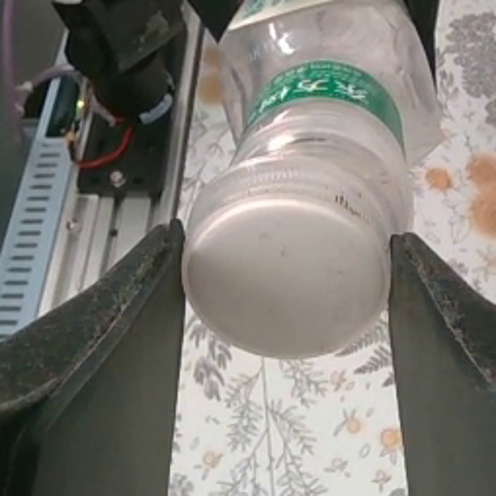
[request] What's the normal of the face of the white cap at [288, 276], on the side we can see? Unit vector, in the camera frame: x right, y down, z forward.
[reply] (-0.09, 0.55, -0.83)
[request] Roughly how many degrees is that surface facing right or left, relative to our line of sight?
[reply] left by 3°
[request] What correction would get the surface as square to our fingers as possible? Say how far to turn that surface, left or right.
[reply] turn it right by 2°
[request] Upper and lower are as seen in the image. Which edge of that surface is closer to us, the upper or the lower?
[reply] the upper edge
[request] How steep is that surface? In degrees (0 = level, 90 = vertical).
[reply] 63°
